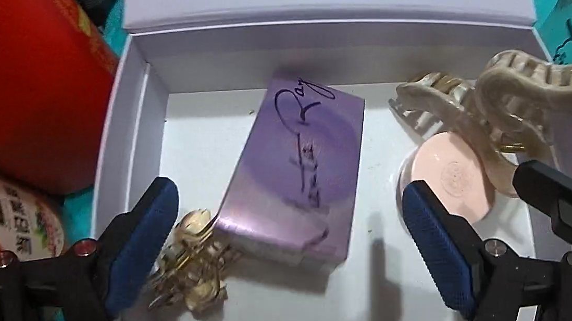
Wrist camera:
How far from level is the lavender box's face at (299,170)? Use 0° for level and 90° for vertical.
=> 17 deg
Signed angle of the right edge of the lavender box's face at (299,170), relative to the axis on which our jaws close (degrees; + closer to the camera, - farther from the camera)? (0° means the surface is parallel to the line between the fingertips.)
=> -8
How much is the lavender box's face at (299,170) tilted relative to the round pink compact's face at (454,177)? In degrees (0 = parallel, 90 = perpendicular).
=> 18 deg
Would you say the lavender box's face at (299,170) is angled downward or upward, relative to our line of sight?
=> up
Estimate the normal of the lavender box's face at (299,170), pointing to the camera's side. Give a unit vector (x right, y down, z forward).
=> [0.15, -0.52, -0.84]
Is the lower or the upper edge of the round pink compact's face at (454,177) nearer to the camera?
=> lower
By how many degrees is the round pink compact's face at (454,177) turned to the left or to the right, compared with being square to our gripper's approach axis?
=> left by 1 deg
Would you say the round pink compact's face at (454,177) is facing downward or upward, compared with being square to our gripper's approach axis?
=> up
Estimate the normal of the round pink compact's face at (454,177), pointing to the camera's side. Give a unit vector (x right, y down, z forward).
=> [0.00, -0.26, -0.96]
